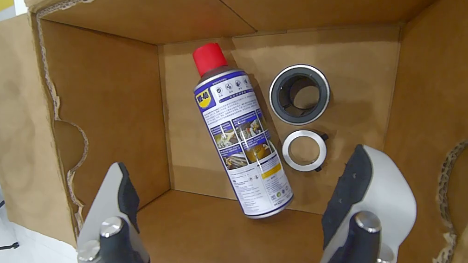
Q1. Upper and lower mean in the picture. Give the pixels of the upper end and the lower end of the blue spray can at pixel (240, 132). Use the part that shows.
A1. (206, 44) and (271, 216)

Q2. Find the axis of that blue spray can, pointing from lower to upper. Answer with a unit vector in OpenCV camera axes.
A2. x=-0.35, y=-0.94, z=-0.02

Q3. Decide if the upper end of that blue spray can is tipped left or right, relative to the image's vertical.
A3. left

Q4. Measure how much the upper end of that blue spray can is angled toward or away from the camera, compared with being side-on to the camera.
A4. toward by 2 degrees

